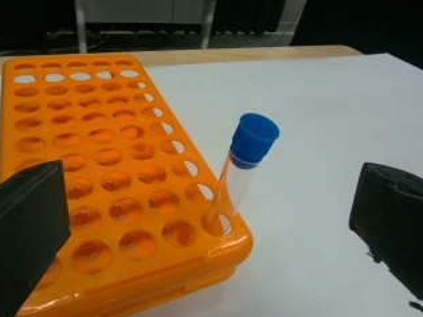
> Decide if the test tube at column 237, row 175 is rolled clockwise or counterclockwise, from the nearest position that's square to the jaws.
CW
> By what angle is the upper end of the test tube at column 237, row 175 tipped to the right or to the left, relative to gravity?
1° right
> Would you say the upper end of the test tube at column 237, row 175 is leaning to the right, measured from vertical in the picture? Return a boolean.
true
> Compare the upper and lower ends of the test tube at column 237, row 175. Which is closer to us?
upper
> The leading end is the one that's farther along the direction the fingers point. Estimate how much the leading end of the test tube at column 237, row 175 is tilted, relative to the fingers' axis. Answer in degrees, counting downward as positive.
60
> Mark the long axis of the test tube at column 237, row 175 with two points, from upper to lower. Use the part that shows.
column 262, row 115 and column 212, row 234
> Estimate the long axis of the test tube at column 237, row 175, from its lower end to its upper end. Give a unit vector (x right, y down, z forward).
(0.20, -0.68, -0.71)
